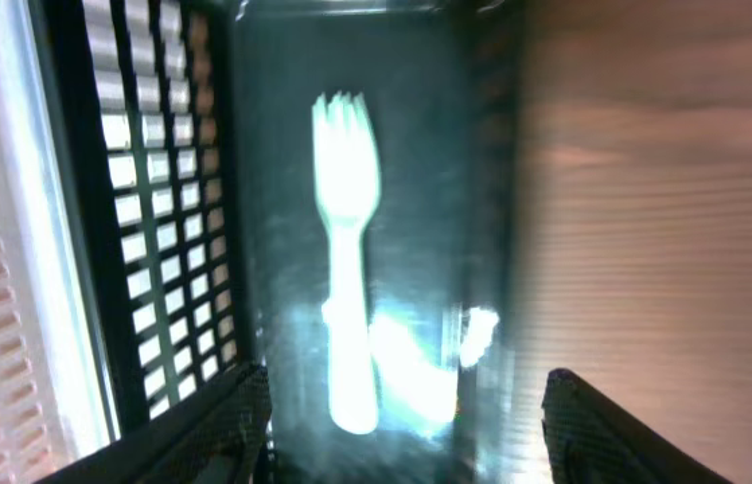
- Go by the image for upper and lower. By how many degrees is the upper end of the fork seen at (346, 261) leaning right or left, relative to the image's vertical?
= 1 degree left
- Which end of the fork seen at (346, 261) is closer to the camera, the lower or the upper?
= The upper end
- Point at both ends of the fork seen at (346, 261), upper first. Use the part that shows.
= (343, 93) and (349, 434)
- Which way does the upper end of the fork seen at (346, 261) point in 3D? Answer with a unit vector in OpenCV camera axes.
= [0.00, -0.97, -0.25]
